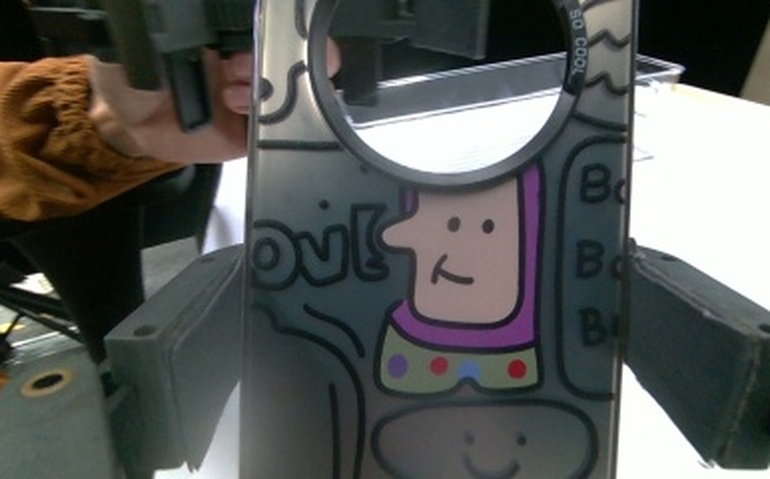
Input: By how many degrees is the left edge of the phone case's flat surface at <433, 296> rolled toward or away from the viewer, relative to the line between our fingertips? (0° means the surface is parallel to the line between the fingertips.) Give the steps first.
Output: Normal (right, down, forward): [-0.06, 0.03, -1.00]
Line between the fingertips: [1.00, 0.01, -0.01]
Result: 3° away from the viewer
